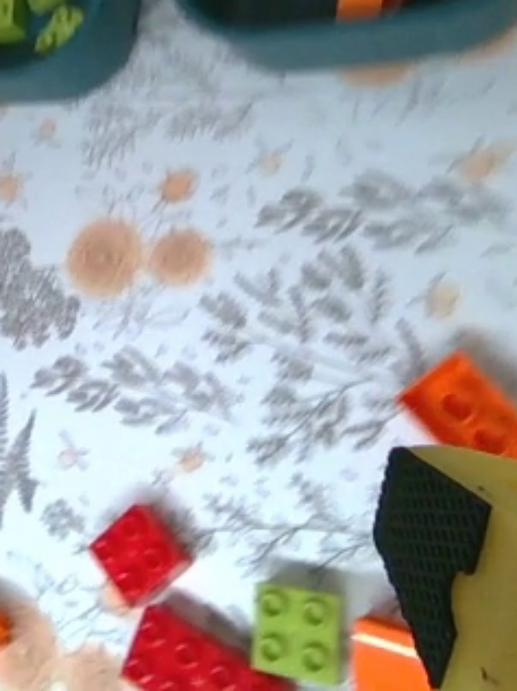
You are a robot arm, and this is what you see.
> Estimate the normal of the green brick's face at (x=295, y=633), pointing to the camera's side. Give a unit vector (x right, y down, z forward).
(-0.26, -0.17, -0.95)
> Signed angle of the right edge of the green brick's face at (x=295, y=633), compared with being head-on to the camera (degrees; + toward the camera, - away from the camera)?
14
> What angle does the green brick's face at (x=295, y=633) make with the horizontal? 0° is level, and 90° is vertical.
1 degree
